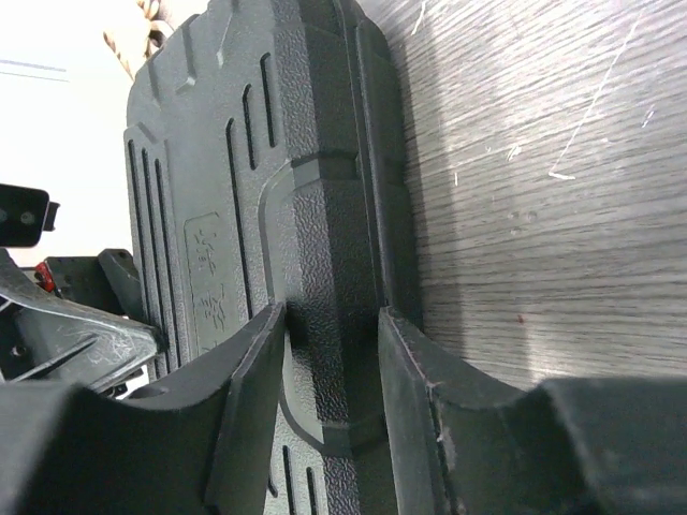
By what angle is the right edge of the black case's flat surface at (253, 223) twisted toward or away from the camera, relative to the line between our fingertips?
Toward the camera by 47°
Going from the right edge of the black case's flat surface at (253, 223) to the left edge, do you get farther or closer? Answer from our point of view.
Farther
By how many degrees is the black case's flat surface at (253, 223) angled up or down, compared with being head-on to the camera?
Down by 3°
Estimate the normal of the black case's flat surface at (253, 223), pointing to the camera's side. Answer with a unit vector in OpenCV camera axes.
[-0.72, 0.07, -0.69]
